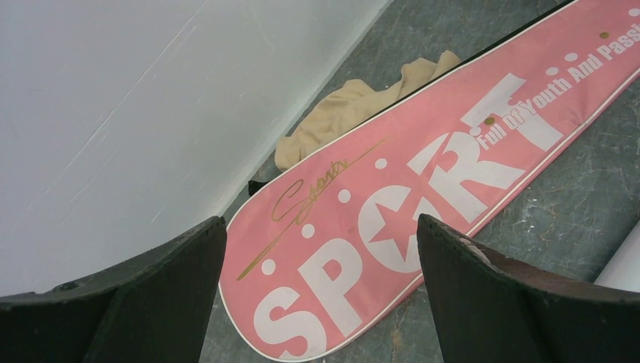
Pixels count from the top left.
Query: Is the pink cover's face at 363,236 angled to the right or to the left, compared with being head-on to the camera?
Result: To the left.
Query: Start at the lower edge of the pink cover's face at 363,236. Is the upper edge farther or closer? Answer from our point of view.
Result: Farther.
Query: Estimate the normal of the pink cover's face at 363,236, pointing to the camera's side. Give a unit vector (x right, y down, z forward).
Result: [-0.39, -0.31, -0.86]
